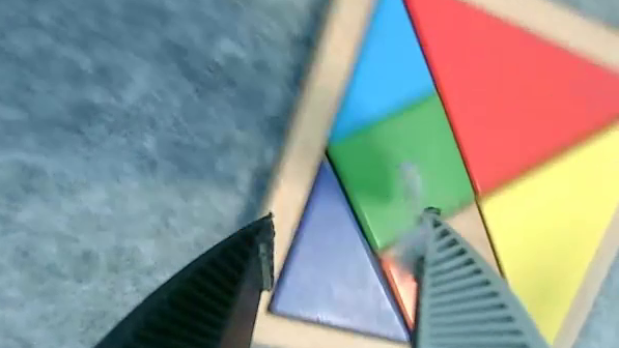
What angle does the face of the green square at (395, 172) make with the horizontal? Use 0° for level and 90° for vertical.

3°

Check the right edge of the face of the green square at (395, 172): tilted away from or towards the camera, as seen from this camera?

away

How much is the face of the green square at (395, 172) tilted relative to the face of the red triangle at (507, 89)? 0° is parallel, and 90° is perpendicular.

5°

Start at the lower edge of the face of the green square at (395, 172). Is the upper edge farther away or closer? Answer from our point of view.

closer

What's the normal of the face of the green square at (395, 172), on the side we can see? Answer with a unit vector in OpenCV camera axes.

(0.24, 0.21, -0.95)

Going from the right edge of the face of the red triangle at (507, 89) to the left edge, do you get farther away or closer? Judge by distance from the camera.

closer

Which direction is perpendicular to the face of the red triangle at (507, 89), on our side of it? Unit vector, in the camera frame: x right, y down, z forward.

(0.30, 0.16, -0.94)

